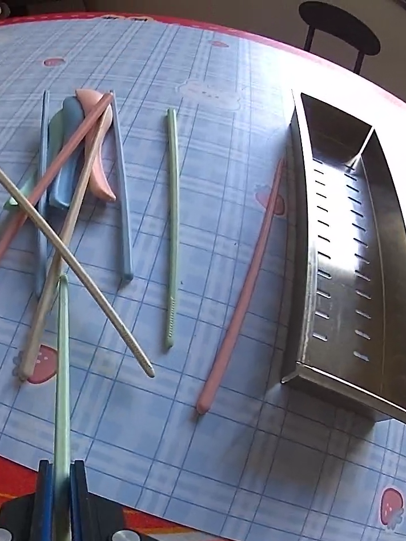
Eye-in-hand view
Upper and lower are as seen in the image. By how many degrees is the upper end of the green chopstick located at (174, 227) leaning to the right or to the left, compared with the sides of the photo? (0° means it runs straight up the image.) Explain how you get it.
Ends: upper (170, 108); lower (168, 349)
Result: 0°

